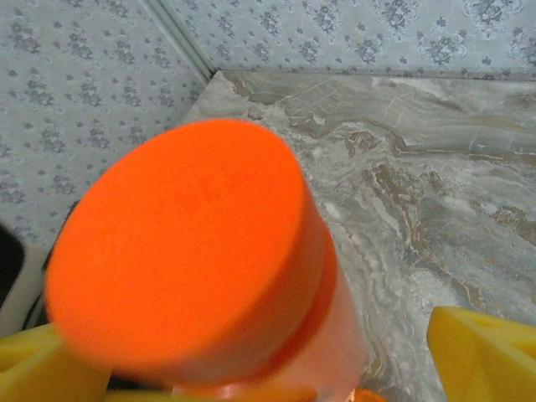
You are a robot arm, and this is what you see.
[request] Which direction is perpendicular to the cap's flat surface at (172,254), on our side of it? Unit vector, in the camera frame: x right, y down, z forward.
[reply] x=-0.26, y=-0.55, z=-0.79
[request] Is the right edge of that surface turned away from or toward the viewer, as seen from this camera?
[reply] Toward.
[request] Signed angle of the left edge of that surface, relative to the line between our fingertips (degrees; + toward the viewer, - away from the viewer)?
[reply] -14
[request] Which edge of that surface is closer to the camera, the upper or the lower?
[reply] Lower.
